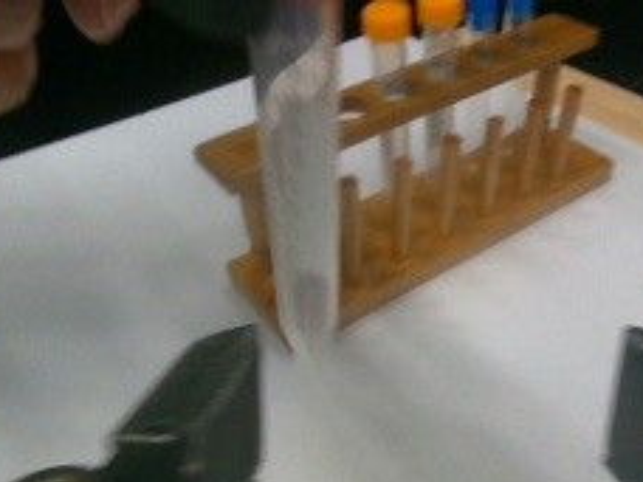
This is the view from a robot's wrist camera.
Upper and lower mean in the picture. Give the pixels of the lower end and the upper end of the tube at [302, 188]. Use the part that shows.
[311, 353] and [293, 1]
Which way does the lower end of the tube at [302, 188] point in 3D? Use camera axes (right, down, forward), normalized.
(0.02, 0.82, 0.57)
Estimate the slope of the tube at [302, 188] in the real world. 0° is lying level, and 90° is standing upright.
85°
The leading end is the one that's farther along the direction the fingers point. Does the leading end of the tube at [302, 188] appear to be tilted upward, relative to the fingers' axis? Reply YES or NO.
NO
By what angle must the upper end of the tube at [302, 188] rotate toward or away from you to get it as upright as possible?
turn it toward me by 3°
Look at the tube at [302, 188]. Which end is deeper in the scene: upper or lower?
lower
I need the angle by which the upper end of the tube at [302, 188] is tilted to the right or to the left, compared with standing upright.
right by 4°
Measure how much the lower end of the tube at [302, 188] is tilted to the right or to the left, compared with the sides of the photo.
right by 3°
